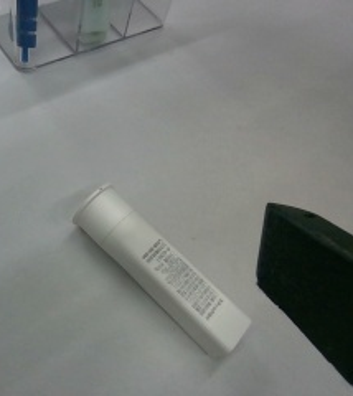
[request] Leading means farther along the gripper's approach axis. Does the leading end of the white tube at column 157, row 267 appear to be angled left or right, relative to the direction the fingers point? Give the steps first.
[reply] Ends: left column 88, row 198; right column 235, row 345
Axis, right to left (right, down, forward): x=-0.73, y=-0.69, z=0.06
Fingers: x=-0.21, y=-0.30, z=0.93
Result: left
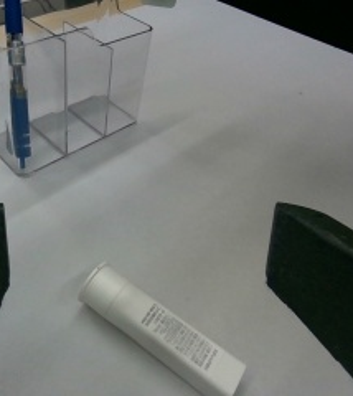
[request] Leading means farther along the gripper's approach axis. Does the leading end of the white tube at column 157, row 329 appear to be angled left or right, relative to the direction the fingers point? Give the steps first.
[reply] Ends: left column 87, row 278; right column 238, row 386
Axis, right to left (right, down, forward): x=-0.85, y=-0.49, z=0.18
Fingers: x=-0.17, y=-0.30, z=0.94
Result: left
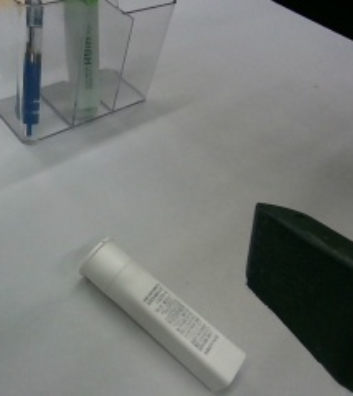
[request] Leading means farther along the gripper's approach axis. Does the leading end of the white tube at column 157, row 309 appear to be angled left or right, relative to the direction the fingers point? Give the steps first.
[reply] Ends: left column 91, row 250; right column 235, row 378
Axis, right to left (right, down, forward): x=-0.78, y=-0.61, z=0.13
Fingers: x=-0.23, y=-0.30, z=0.93
Result: left
